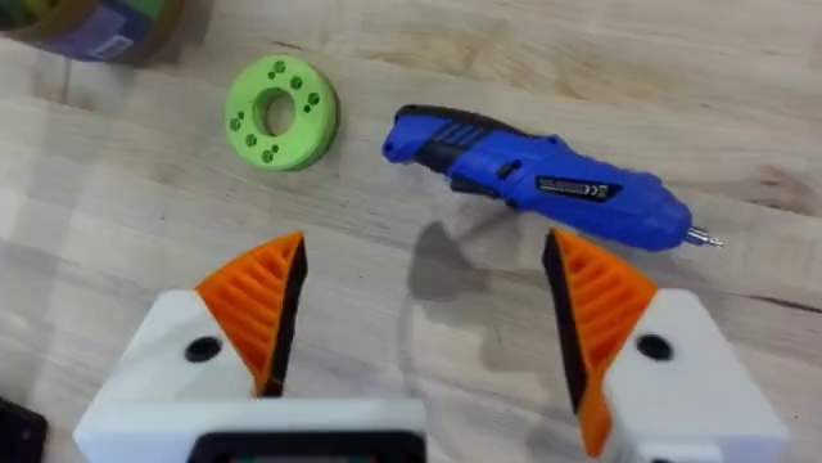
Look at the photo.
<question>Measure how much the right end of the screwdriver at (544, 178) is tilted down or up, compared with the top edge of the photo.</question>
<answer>21 degrees down.</answer>
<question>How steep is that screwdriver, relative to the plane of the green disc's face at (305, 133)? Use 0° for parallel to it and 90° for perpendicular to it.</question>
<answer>10 degrees.</answer>
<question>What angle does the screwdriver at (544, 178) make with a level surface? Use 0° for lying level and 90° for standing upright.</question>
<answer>10 degrees.</answer>
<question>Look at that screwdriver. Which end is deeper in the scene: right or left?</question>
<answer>Left.</answer>
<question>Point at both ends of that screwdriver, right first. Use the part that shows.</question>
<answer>(720, 248) and (392, 119)</answer>
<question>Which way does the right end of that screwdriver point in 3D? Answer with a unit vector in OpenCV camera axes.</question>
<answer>(0.84, 0.41, -0.36)</answer>
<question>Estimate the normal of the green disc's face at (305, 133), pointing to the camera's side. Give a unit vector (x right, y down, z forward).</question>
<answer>(-0.23, 0.03, -0.97)</answer>
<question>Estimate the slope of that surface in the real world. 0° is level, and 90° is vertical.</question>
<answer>0 degrees.</answer>
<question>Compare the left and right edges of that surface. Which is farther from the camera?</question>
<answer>Left.</answer>
